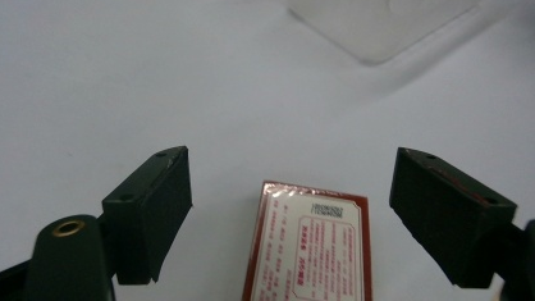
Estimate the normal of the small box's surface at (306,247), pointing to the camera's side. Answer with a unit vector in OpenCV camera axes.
x=0.06, y=-0.53, z=-0.85
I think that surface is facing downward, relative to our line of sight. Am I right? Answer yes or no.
No.
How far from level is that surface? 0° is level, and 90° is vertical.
2°.
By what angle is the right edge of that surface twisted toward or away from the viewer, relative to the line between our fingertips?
3° away.
